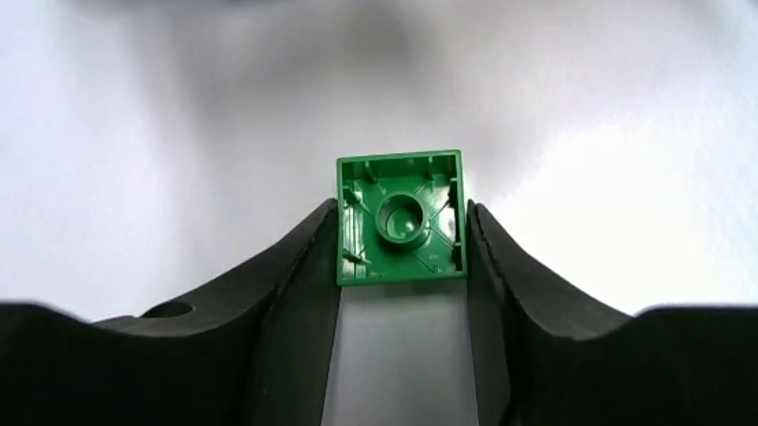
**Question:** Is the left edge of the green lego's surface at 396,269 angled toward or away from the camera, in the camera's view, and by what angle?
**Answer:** away from the camera by 5°

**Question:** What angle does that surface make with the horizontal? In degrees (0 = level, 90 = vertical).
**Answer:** 4°

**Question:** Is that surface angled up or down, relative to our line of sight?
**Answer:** up

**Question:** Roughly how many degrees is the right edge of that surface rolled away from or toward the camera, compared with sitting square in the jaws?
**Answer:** toward the camera by 2°

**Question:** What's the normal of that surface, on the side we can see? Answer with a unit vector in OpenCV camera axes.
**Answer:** (-0.12, -0.24, -0.96)

